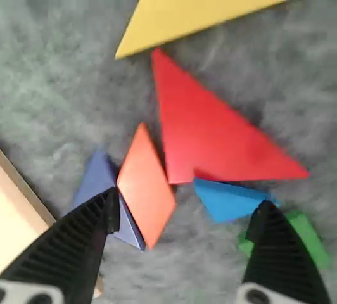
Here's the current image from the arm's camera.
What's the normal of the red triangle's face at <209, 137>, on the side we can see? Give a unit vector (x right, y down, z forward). (-0.04, 0.33, -0.94)
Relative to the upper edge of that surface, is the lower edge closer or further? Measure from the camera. Further.
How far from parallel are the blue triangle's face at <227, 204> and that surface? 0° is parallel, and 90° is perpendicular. 5°.
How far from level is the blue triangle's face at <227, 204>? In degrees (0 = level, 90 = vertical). 4°.
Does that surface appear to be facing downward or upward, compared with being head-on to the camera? Downward.
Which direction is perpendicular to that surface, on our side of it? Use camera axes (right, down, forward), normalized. (0.01, 0.41, -0.91)
